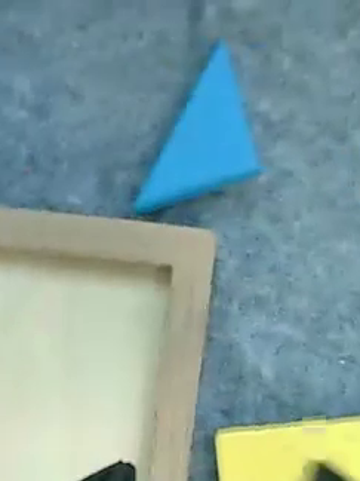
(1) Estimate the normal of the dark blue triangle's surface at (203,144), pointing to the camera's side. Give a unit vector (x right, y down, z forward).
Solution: (-0.14, -0.19, -0.97)
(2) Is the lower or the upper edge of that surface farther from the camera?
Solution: upper
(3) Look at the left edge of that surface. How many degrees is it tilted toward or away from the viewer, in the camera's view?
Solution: away by 6°
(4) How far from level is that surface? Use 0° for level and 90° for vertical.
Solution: 3°
